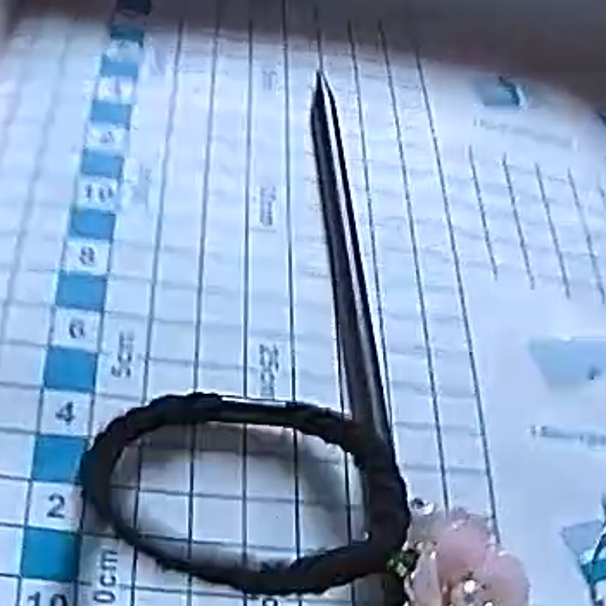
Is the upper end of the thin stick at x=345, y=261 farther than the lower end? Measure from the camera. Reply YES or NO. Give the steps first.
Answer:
Ends: upper x=317, y=77; lower x=372, y=445
Axis, lower to upper (right, down, forward): x=-0.08, y=-0.75, z=0.66
Result: YES
